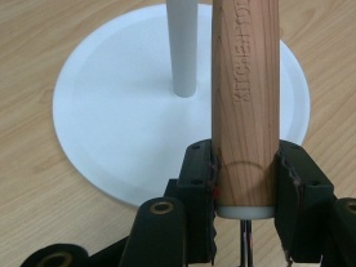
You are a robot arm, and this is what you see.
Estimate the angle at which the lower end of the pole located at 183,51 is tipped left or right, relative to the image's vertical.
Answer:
1 degree right
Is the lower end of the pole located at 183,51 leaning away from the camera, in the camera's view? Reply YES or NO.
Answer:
YES
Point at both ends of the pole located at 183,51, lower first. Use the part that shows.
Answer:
184,97 and 182,0
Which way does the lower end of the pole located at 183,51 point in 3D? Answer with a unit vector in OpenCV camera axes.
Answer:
x=0.03, y=0.53, z=0.85
